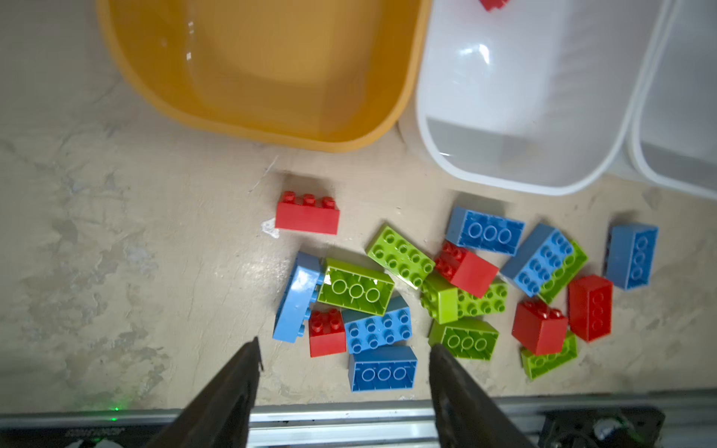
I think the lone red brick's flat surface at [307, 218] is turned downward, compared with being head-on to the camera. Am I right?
yes
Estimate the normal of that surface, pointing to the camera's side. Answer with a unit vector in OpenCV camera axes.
x=0.21, y=0.25, z=-0.94
